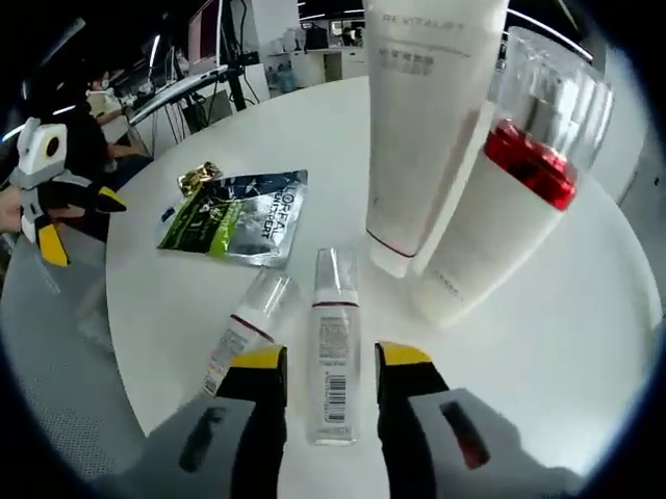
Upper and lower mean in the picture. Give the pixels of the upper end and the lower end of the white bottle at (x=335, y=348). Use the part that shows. (x=335, y=248) and (x=334, y=444)
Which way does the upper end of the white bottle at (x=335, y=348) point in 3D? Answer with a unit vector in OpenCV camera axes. [0.01, -0.81, 0.59]
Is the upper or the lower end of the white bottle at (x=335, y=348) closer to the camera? The lower end.
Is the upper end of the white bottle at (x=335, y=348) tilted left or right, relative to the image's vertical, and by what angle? 0 degrees.
